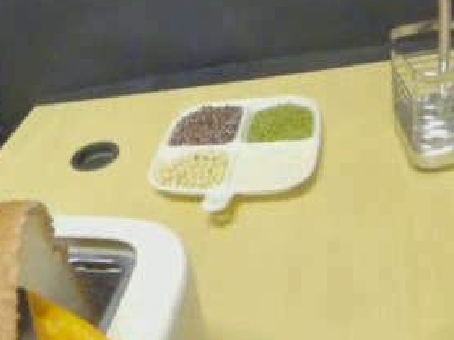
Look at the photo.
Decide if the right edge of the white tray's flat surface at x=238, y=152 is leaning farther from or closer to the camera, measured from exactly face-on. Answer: Closer to the camera.
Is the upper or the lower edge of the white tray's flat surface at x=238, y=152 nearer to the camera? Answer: The lower edge.
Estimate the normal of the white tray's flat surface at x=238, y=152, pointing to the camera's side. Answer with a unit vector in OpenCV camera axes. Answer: (-0.14, -0.78, -0.61)
